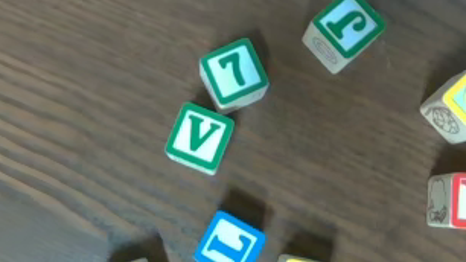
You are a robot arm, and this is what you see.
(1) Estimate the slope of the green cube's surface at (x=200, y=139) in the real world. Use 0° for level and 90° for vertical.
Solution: 1 deg
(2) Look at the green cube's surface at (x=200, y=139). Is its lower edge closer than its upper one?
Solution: yes
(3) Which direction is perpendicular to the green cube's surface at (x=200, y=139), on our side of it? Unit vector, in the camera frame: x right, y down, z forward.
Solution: [0.04, -0.17, -0.99]
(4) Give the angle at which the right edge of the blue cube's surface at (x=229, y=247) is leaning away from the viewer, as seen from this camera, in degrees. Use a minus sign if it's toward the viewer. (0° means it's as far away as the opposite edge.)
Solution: 2
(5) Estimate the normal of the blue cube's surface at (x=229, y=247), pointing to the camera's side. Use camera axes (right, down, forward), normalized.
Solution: [0.05, -0.18, -0.98]
